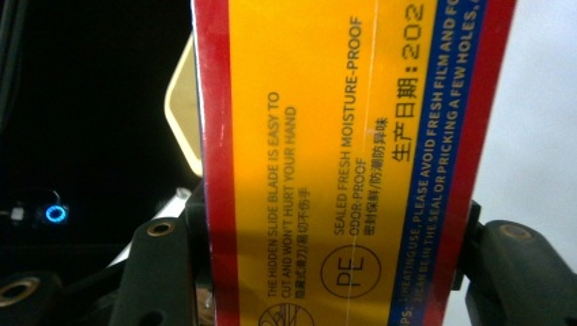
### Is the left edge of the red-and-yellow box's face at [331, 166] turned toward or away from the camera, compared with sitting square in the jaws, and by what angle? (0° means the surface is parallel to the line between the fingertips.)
1 degree away

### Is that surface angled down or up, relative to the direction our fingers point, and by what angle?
0 degrees

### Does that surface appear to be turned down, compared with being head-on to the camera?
yes

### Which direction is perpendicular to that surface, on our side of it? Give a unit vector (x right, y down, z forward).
(0.00, 0.30, -0.95)

